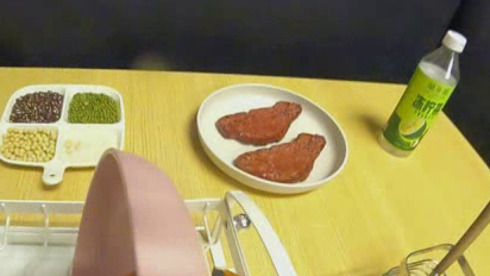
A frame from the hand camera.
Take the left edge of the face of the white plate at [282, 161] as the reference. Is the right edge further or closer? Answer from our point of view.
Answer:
Further.
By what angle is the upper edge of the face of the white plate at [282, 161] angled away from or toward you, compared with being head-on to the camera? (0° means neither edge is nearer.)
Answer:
Away by 41 degrees.
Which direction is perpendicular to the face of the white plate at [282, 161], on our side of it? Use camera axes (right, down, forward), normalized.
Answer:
(0.24, -0.68, -0.69)
